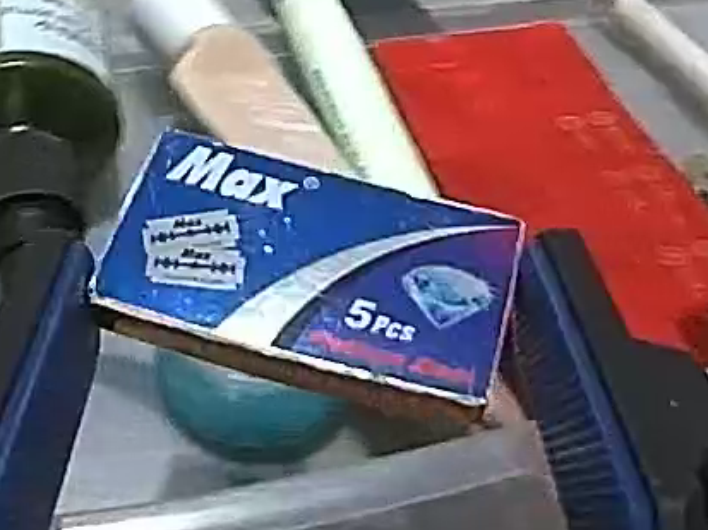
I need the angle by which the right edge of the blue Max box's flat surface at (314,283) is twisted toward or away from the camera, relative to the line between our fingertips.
away by 1 degree
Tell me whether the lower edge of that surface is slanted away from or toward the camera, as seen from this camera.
toward
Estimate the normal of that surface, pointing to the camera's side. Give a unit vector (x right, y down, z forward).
(0.06, -0.51, -0.86)
